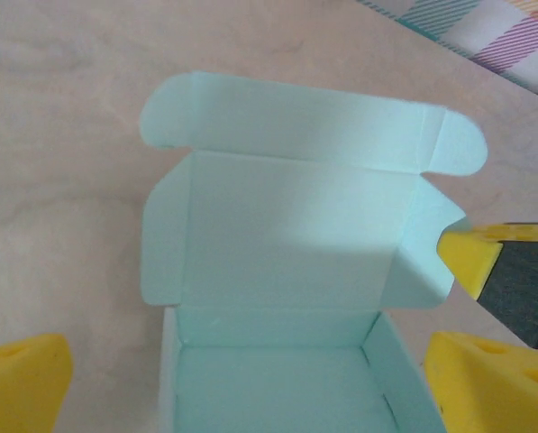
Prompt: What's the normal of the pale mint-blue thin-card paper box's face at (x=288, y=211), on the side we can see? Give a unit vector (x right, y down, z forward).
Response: x=0.24, y=0.42, z=-0.88

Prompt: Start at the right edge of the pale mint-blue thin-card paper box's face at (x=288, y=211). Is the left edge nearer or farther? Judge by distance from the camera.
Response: nearer

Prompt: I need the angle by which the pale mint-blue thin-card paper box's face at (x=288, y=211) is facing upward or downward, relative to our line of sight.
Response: 25° down

